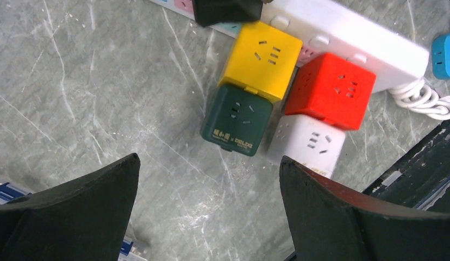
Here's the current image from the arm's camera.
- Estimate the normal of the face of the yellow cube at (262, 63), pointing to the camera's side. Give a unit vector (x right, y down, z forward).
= [0.14, 0.04, -0.99]
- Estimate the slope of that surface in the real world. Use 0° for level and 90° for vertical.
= 4 degrees
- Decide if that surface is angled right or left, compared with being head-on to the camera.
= right
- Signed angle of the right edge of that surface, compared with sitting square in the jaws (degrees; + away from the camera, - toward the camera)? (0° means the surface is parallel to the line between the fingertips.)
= 6
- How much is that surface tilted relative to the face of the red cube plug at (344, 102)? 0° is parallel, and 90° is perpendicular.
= 0 degrees
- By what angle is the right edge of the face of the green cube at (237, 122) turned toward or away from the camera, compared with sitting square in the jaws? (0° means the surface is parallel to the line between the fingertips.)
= away by 6 degrees
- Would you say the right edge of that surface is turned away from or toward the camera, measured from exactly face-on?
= away
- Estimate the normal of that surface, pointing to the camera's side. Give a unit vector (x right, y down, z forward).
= [0.12, 0.08, -0.99]
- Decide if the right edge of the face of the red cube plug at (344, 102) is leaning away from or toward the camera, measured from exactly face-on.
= away
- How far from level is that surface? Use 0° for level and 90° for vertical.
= 4 degrees
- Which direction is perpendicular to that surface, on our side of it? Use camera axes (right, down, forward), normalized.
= [0.14, 0.04, -0.99]
